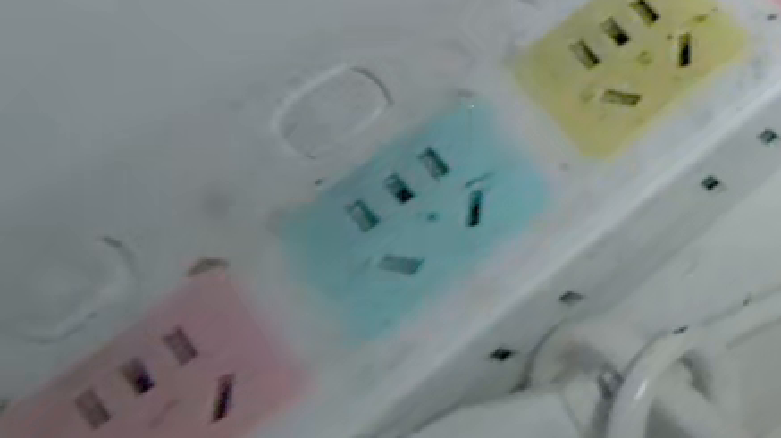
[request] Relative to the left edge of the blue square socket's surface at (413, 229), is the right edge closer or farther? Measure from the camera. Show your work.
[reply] Normal (right, down, forward): x=-0.51, y=-0.33, z=-0.80
Result: Closer.
